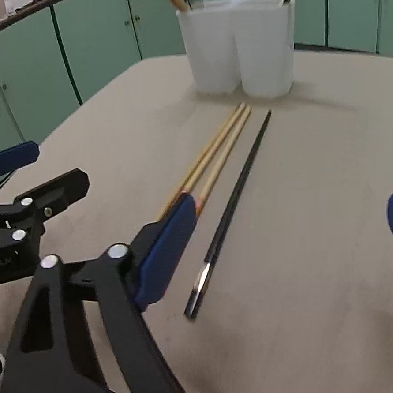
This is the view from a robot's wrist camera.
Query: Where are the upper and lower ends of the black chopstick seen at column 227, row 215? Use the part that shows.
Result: column 271, row 110 and column 188, row 319
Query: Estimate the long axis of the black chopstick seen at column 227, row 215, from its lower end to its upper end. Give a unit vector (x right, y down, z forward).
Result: [0.40, -0.74, 0.54]
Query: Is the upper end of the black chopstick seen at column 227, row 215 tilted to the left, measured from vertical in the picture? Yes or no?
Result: No
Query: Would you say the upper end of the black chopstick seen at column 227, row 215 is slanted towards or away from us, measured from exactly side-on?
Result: Away from us
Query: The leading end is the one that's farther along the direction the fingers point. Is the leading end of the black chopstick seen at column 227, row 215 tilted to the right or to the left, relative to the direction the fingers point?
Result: To the right
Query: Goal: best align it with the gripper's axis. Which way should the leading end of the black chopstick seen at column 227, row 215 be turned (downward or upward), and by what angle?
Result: Turn it 19° downward
